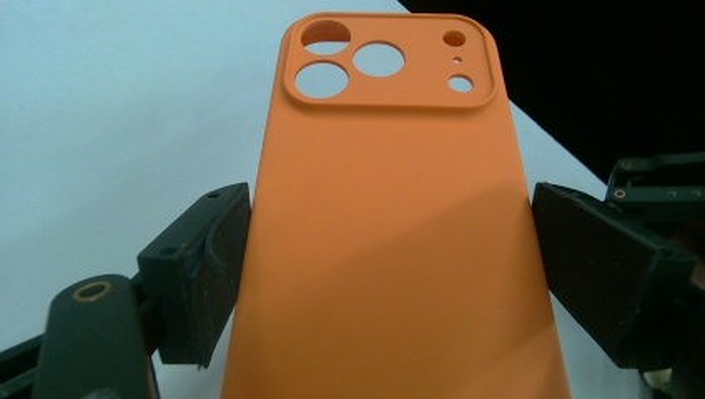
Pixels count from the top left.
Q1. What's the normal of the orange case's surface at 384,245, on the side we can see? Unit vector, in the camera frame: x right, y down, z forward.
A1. x=0.01, y=-0.39, z=-0.92

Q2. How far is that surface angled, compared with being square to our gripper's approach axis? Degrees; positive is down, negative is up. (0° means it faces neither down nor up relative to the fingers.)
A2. -40

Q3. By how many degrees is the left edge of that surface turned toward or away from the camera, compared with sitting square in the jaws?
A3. 0 degrees

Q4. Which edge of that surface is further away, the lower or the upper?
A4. the upper edge

